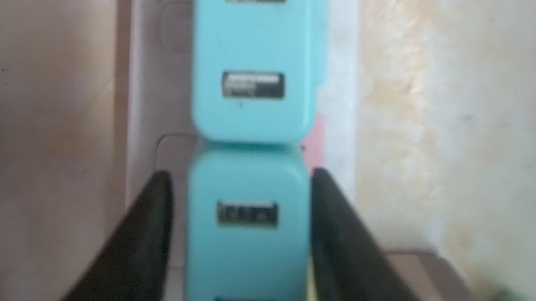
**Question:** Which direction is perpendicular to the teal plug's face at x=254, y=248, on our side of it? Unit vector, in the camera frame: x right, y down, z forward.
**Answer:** x=0.05, y=0.34, z=-0.94

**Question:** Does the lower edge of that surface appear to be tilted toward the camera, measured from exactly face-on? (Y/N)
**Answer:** N

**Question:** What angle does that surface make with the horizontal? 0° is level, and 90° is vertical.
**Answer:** 3°.

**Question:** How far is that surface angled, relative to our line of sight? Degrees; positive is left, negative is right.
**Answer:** -1

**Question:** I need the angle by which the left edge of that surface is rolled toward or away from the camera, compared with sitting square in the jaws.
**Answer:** Away by 2°.

